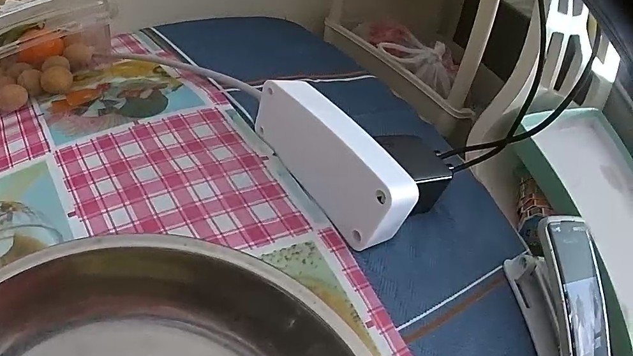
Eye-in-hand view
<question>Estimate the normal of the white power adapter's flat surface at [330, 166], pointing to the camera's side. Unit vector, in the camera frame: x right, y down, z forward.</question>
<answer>x=-0.72, y=0.15, z=-0.67</answer>
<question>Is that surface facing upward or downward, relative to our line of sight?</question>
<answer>Down.</answer>
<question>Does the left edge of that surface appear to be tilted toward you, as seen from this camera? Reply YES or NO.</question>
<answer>NO</answer>
